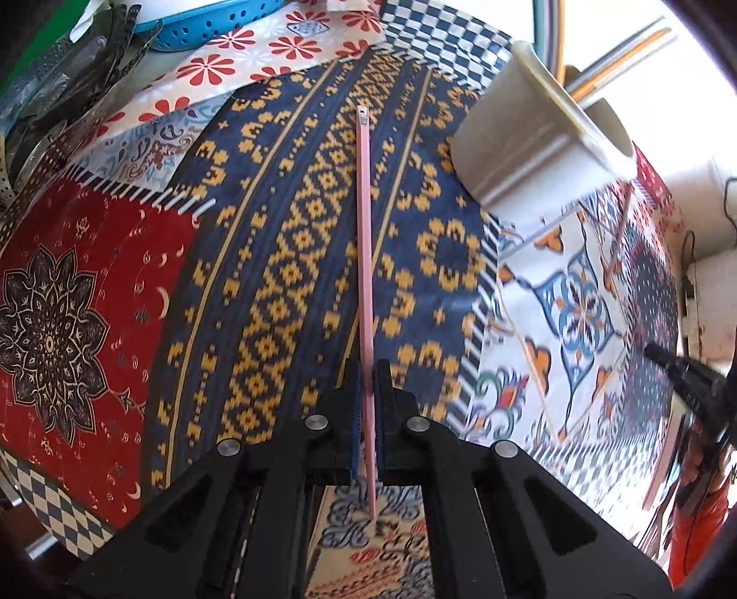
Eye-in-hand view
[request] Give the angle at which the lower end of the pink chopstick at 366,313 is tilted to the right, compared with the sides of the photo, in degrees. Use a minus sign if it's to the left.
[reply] 1
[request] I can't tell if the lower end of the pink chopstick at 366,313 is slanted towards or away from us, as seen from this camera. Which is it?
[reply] towards
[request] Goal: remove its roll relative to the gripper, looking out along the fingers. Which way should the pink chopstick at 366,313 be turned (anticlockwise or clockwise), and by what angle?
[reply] turn it clockwise by 2 degrees
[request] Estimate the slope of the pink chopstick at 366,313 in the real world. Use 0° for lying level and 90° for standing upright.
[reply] 0 degrees
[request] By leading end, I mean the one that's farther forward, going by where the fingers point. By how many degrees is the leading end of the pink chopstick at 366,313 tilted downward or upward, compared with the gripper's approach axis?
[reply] up by 66 degrees
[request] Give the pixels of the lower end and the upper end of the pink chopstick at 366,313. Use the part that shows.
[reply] 371,519 and 362,105
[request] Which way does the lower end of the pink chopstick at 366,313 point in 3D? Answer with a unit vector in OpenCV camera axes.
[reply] [0.02, 0.99, -0.15]
